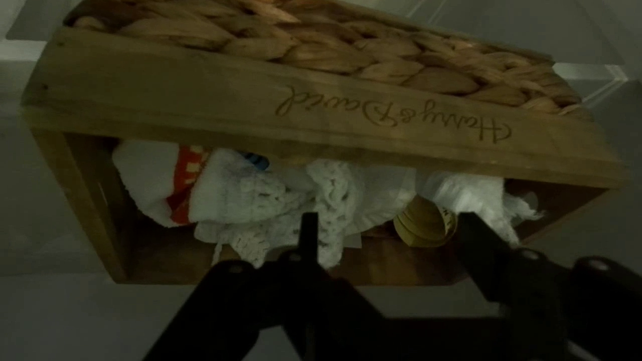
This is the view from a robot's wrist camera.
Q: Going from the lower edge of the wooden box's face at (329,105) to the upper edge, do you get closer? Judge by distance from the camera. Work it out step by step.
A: Normal (right, down, forward): (0.30, -0.54, -0.79)
Result: no
